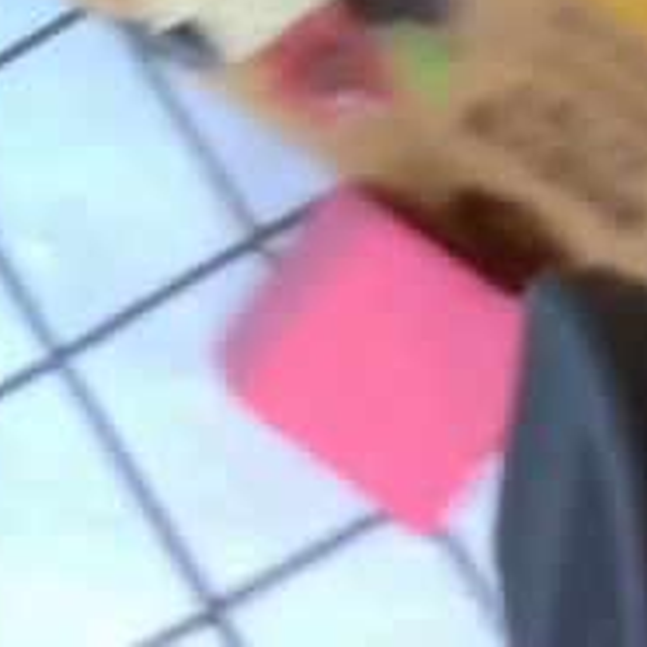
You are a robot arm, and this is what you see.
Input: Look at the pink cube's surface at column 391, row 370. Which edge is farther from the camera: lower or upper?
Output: the lower edge
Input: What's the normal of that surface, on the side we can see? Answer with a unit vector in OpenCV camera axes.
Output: (0.10, 0.20, -0.97)
